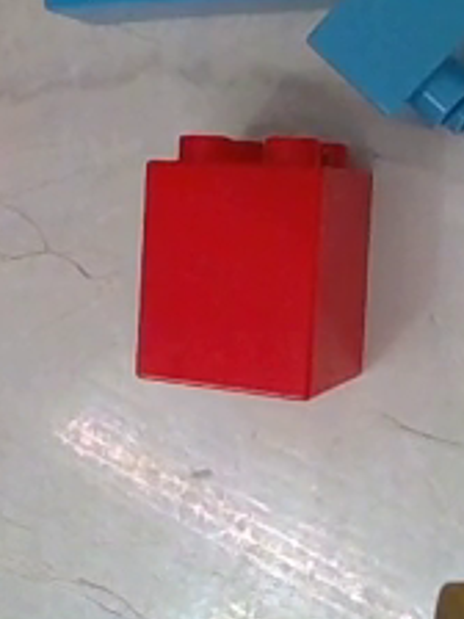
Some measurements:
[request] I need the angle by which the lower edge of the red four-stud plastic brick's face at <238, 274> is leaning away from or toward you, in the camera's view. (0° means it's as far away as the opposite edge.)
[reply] away by 3°
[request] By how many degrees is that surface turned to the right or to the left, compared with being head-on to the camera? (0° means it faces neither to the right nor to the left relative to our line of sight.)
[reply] left by 22°
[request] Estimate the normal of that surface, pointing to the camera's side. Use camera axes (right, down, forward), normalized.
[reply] x=-0.38, y=0.07, z=-0.92
